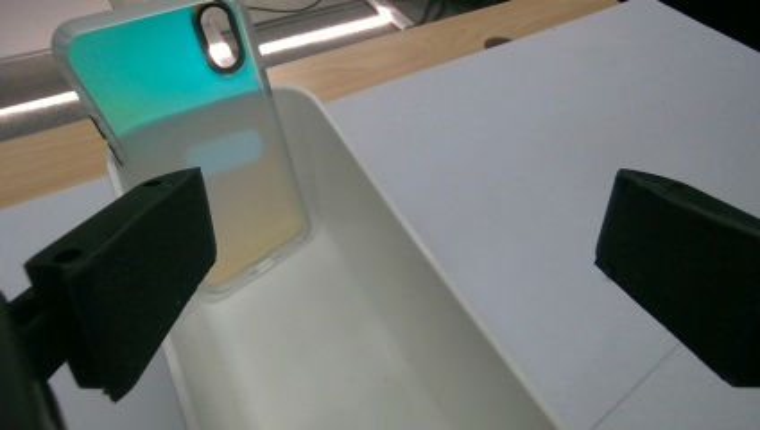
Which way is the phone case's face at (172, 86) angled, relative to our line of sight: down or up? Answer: Down.
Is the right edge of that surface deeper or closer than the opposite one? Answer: Deeper.
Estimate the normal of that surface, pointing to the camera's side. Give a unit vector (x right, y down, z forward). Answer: (0.51, 0.63, -0.59)
